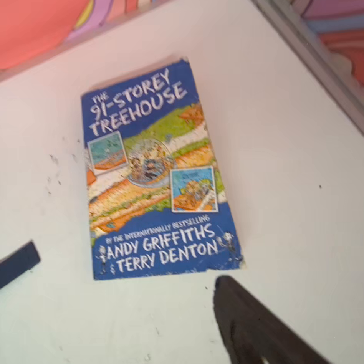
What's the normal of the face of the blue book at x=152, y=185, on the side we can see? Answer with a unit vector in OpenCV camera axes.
(-0.03, -0.29, -0.96)
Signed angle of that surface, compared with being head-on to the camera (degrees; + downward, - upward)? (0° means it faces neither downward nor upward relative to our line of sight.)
-16
